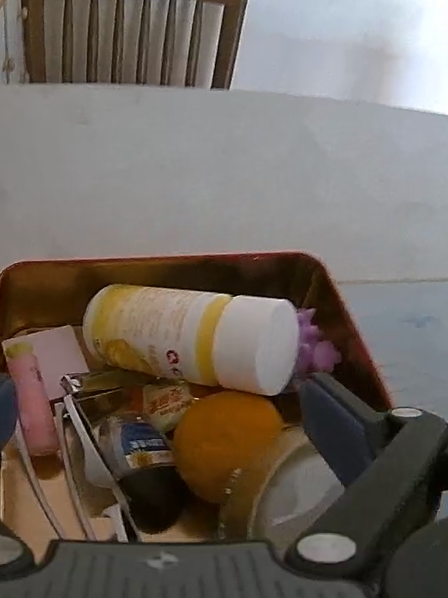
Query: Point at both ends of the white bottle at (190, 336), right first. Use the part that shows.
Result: (298, 352) and (83, 319)
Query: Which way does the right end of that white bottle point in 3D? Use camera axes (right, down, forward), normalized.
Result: (0.87, 0.09, -0.49)
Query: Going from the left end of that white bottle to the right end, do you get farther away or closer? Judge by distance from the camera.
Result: closer
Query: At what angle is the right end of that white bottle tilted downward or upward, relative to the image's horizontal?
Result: 9 degrees down
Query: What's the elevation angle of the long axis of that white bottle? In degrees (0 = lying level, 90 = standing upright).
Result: 25 degrees
